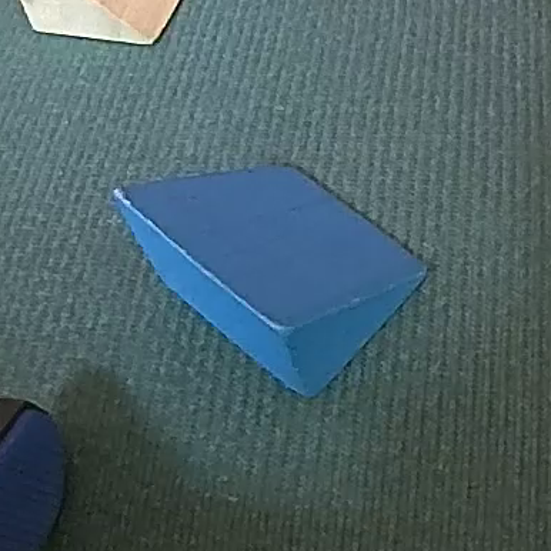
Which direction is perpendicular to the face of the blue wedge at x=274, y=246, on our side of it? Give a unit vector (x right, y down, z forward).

[0.16, -0.75, -0.65]

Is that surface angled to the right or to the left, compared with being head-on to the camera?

right

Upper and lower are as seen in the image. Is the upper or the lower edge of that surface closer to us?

lower

